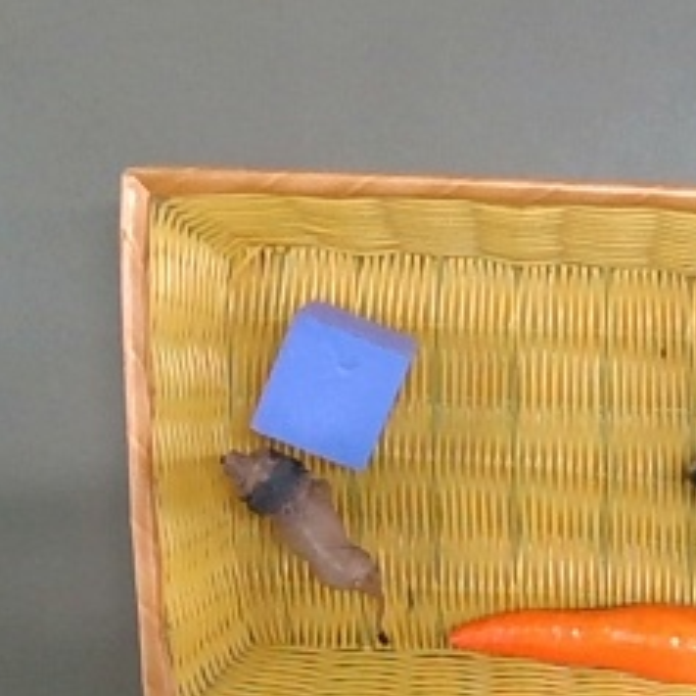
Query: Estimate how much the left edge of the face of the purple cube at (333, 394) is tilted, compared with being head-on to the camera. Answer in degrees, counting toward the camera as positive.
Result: -8
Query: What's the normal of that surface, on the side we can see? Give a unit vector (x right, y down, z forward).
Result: (-0.12, 0.08, -0.99)
